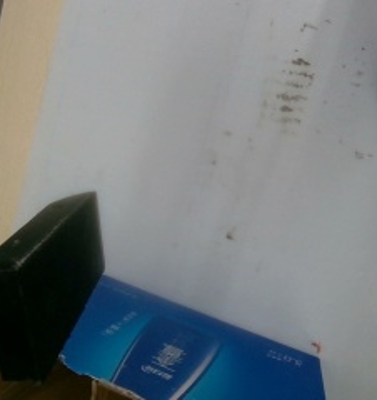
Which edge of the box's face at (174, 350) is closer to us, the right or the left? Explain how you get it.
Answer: Normal (right, down, forward): (0.29, -0.95, -0.10)
Result: Left.
